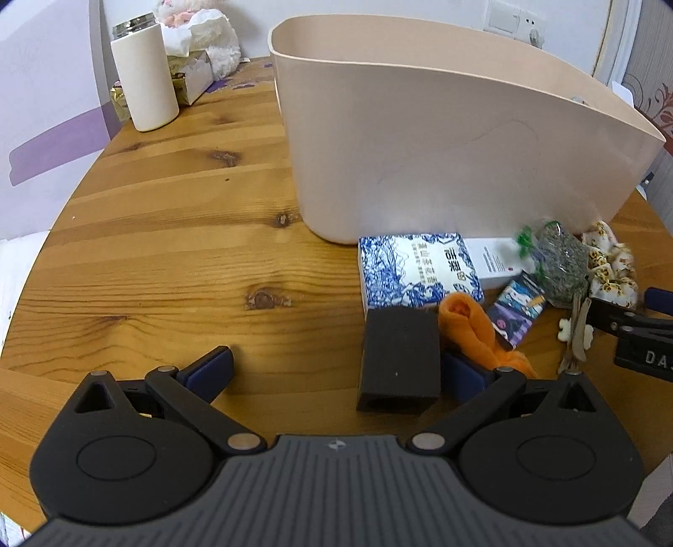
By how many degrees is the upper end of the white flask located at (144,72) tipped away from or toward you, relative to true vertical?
2° toward
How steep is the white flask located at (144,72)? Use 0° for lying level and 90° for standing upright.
86°
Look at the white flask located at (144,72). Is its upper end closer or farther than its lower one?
Closer
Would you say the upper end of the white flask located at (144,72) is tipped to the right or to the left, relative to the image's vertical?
Left
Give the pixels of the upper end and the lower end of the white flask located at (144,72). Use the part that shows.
(129,19) and (163,126)
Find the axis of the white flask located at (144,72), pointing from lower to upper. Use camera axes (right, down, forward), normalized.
x=-0.01, y=-0.54, z=-0.84
